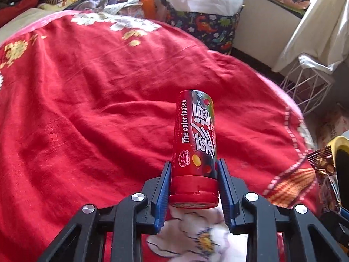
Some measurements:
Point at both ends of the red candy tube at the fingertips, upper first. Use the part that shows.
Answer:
<197, 89> and <191, 209>
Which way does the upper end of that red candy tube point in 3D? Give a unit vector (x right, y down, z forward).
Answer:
(0.10, -0.86, 0.50)
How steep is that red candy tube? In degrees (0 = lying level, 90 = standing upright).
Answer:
7 degrees.
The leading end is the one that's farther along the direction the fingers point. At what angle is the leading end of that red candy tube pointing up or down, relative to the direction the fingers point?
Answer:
43 degrees up.
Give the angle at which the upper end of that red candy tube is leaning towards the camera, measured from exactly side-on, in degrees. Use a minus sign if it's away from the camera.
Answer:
-27
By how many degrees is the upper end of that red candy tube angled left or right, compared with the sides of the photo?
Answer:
3 degrees right.
